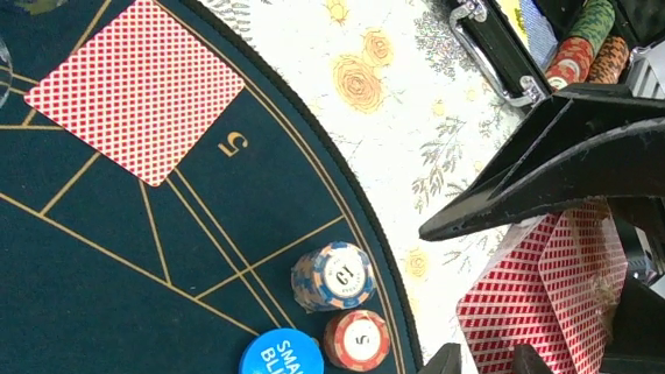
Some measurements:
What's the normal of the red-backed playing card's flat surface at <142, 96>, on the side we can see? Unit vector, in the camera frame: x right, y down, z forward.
(0.47, -0.25, -0.84)
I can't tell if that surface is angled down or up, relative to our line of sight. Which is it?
Up
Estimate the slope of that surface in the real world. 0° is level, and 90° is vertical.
1 deg
